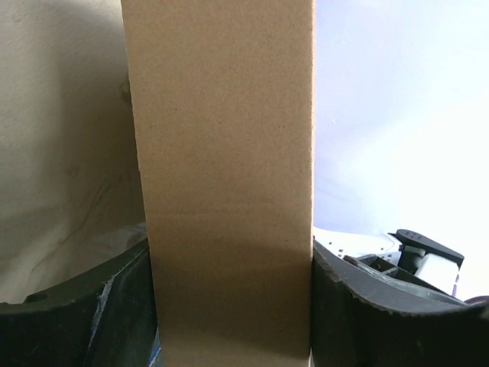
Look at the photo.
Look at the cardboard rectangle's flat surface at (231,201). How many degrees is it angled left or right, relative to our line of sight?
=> 4 deg left
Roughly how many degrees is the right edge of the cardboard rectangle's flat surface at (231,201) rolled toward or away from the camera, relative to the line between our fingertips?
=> 2 deg toward
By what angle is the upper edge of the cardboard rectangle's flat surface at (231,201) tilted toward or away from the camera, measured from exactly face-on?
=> 14 deg toward
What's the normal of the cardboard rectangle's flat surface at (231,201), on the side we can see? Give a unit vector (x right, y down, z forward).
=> (-0.03, 0.17, -0.98)
